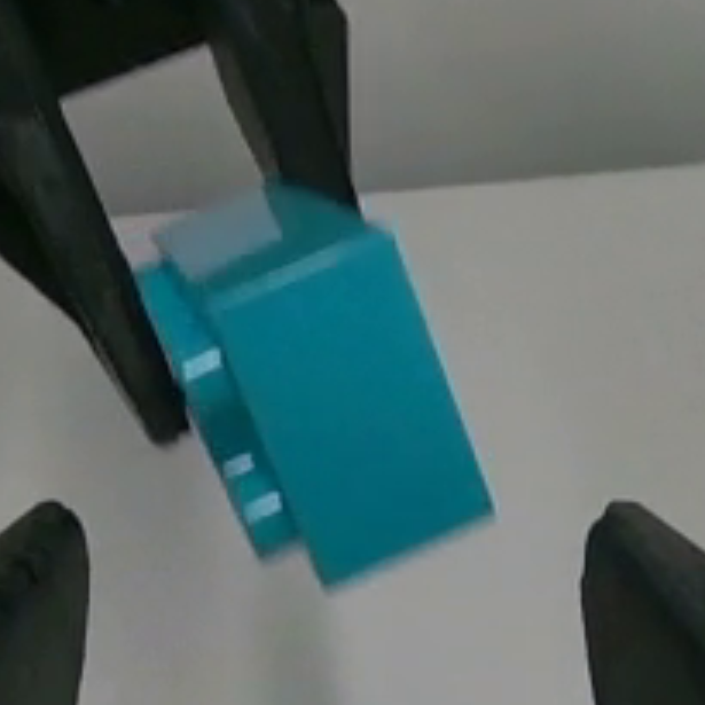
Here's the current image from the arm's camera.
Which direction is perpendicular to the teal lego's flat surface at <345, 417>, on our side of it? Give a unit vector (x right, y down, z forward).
(0.11, 0.25, -0.96)
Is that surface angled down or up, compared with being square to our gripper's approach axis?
up
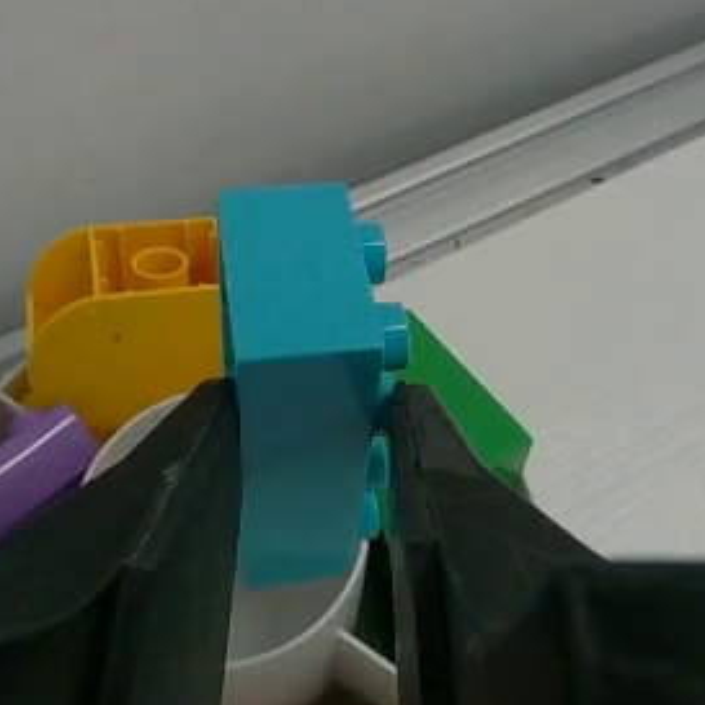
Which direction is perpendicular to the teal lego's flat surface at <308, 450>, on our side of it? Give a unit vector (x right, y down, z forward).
(0.10, 0.79, -0.60)
